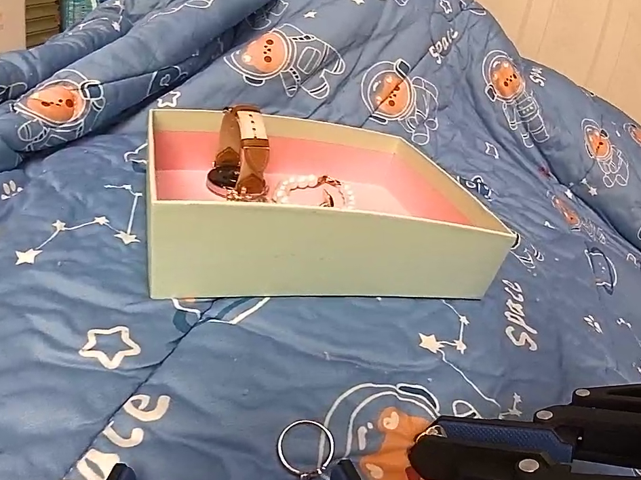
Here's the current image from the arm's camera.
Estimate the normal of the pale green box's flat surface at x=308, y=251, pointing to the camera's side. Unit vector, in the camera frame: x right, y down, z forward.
(0.33, 0.53, -0.78)
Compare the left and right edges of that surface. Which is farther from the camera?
right
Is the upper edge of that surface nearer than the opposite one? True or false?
true
